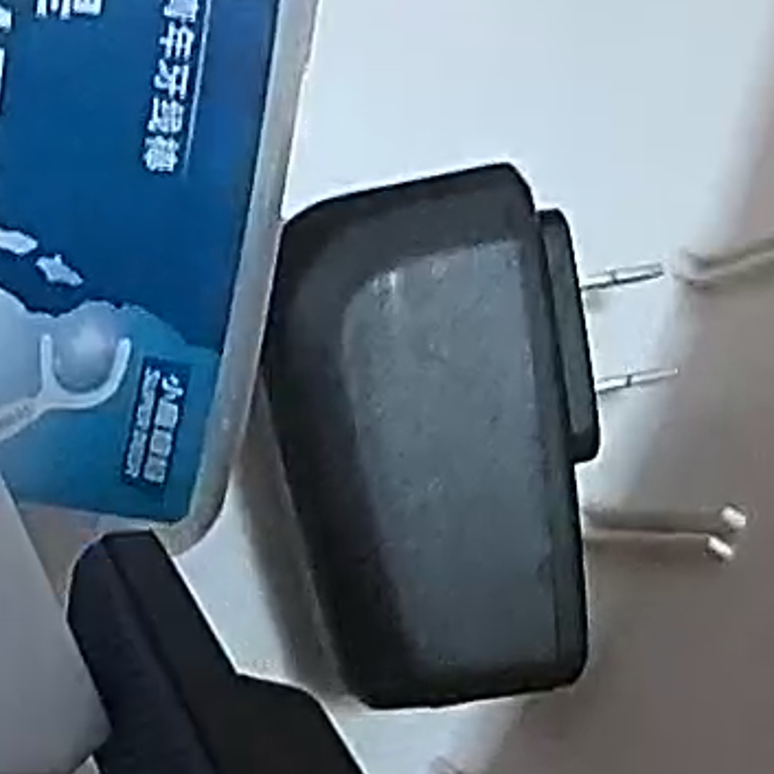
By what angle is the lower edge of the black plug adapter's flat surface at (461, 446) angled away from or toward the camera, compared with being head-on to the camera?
1 degree toward
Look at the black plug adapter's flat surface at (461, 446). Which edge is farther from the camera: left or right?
right
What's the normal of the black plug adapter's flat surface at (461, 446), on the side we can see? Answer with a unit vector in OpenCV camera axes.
[0.20, -0.06, -0.98]
